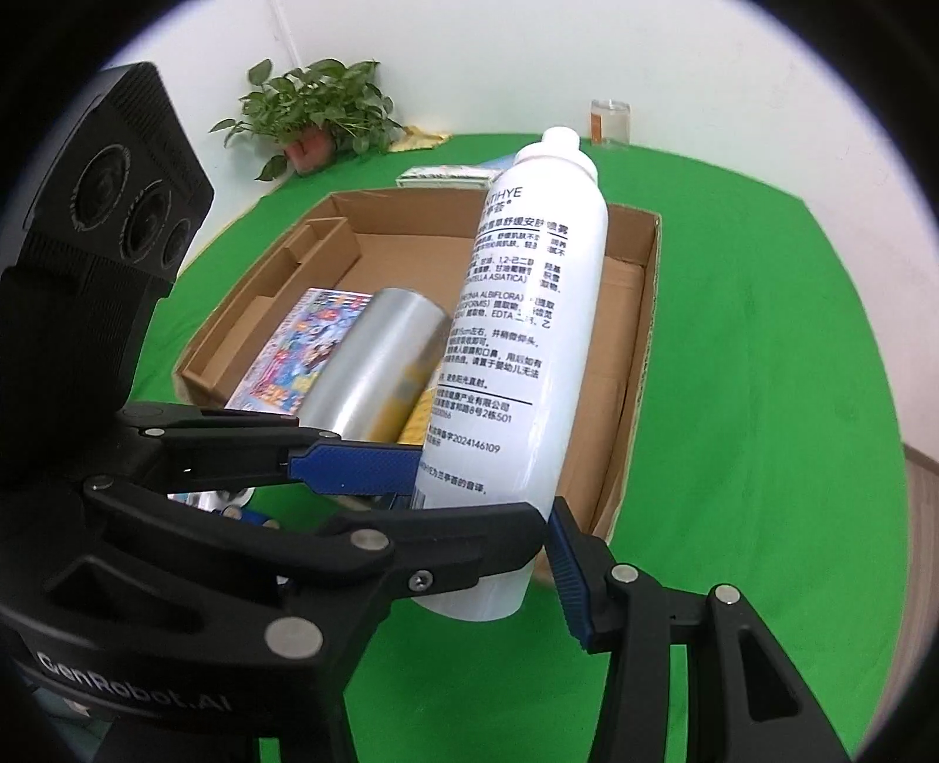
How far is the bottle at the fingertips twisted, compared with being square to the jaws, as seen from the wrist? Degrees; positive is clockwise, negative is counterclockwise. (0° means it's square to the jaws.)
14
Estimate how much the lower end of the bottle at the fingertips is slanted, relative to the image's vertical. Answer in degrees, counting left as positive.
12
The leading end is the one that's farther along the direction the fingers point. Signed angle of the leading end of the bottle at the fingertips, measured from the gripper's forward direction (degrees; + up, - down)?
72
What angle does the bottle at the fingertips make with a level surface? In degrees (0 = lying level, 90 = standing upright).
25°
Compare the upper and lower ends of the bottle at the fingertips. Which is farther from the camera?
Upper
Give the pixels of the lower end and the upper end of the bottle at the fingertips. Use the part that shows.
(478, 526) and (561, 126)
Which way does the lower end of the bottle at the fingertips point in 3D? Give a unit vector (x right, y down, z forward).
x=-0.23, y=0.97, z=-0.13
